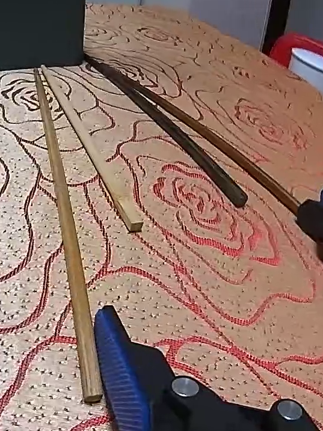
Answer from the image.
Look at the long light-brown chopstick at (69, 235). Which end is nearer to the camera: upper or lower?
lower
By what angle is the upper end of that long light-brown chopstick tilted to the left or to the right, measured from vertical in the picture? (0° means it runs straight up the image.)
left by 10 degrees
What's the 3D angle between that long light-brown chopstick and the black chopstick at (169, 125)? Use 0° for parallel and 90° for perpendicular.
11 degrees
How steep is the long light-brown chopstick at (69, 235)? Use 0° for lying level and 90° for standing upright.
0 degrees
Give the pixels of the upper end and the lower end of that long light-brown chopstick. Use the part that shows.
(36, 69) and (94, 402)
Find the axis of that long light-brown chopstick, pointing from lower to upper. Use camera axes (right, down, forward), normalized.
x=-0.30, y=-0.68, z=0.67
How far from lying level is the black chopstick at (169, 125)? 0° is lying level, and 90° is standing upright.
0 degrees
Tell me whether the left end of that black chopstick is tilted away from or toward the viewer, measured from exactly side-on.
away
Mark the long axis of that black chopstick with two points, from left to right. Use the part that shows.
(86, 52) and (244, 206)
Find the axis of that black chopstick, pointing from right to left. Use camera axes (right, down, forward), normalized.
x=-0.47, y=-0.67, z=0.57
